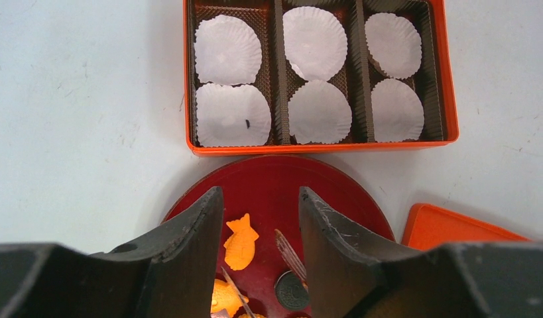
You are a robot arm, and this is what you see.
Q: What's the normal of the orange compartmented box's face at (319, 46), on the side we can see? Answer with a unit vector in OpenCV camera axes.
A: (0.15, -0.09, -0.98)
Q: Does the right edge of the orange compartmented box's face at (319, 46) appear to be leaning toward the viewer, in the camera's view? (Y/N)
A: N
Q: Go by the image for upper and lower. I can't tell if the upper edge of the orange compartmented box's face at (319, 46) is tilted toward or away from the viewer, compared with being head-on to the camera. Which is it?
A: away
